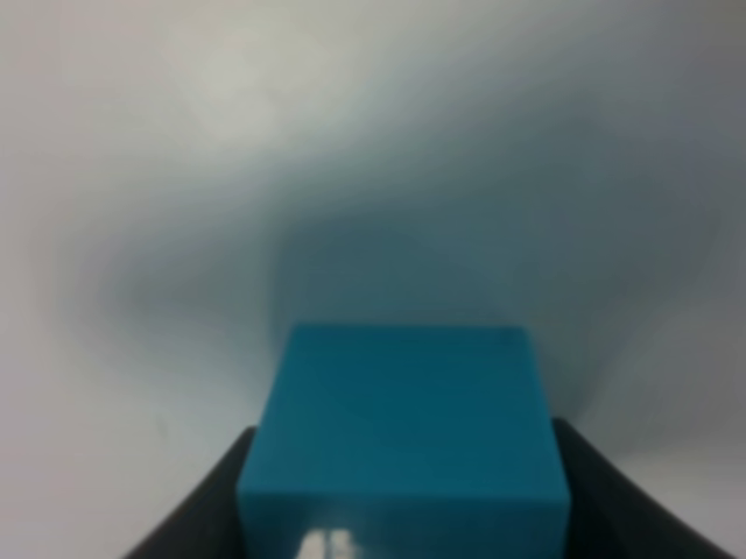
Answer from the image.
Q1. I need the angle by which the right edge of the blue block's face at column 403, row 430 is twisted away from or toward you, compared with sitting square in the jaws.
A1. 3° toward

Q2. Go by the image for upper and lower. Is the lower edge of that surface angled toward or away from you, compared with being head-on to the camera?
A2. Toward

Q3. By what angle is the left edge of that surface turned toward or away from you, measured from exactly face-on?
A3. 0°

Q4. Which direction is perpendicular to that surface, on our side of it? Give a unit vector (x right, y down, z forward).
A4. x=-0.02, y=-0.85, z=-0.53

